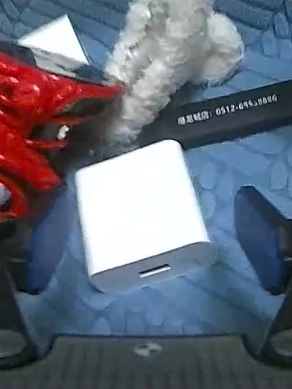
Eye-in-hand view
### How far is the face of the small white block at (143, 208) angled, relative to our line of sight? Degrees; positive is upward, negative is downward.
24

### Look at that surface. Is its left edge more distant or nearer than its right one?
More distant.

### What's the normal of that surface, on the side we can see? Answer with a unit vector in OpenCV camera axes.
x=-0.29, y=-0.41, z=-0.87

